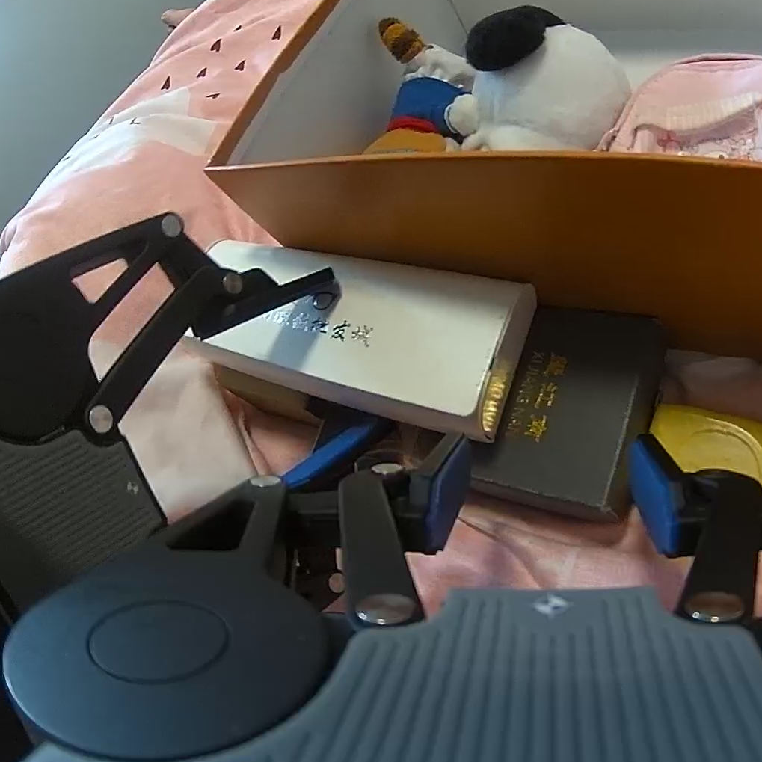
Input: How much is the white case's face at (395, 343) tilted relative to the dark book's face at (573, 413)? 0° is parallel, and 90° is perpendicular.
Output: 11 deg
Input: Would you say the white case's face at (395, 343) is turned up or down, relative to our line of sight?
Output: up
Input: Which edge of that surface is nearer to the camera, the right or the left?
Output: the right edge
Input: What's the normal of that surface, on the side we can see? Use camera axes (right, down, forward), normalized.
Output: x=-0.39, y=-0.38, z=-0.84
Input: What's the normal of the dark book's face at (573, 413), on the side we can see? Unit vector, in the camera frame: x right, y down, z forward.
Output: x=-0.53, y=-0.27, z=-0.80
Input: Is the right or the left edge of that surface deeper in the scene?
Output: the left edge
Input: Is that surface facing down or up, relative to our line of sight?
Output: up
